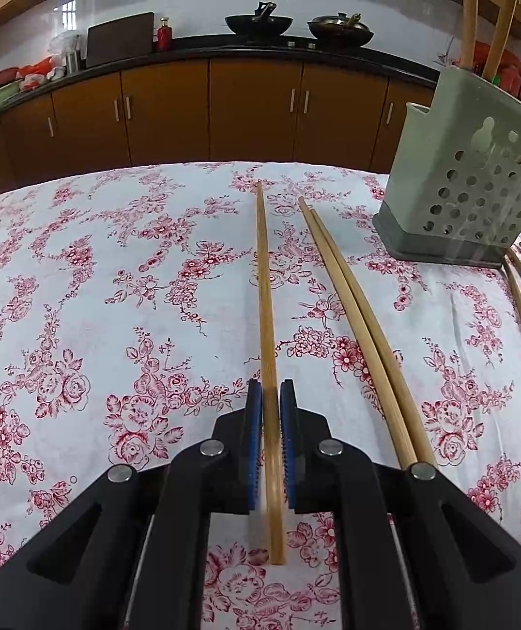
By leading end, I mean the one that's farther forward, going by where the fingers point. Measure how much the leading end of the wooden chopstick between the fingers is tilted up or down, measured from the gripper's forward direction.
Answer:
up by 36°
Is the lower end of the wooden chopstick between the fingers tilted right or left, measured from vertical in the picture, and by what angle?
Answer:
right by 3°
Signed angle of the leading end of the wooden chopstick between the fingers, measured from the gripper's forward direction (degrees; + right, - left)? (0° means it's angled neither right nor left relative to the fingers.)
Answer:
-3
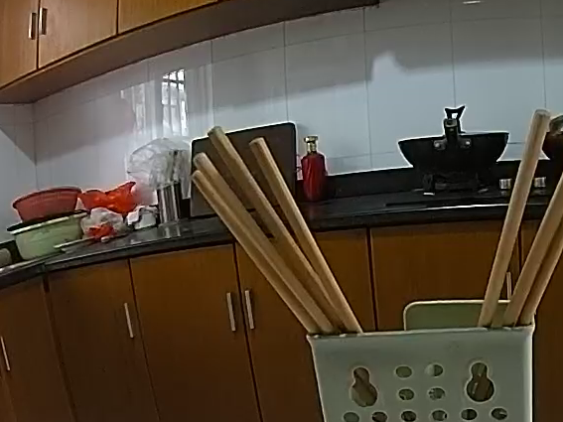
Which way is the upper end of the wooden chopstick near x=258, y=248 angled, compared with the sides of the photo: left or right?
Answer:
left
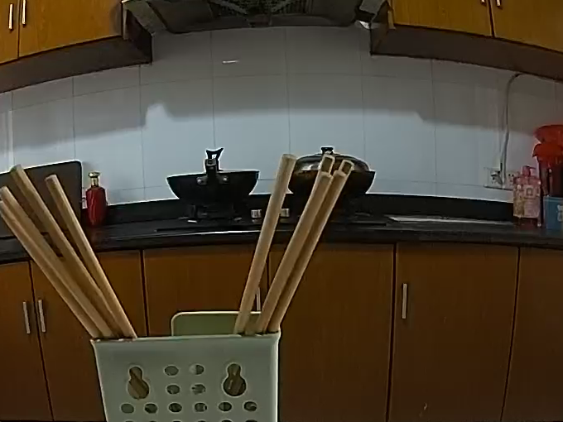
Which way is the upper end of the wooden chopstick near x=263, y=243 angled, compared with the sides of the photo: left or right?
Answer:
right
